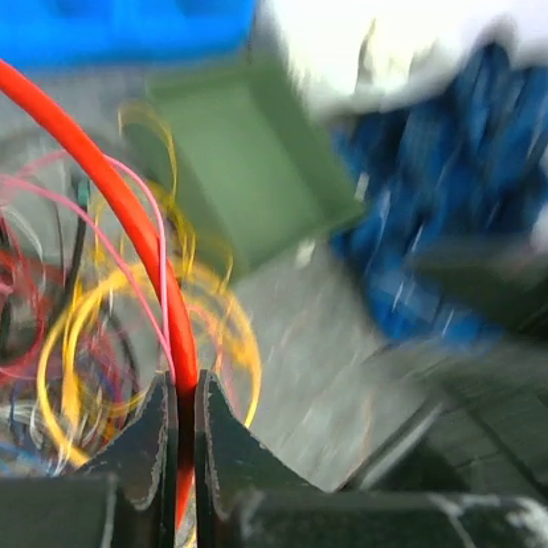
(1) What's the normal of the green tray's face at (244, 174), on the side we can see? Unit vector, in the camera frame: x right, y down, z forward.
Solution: (0.58, -0.33, -0.74)
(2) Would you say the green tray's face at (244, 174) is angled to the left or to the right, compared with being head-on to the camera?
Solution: right
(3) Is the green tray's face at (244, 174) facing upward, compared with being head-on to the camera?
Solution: yes
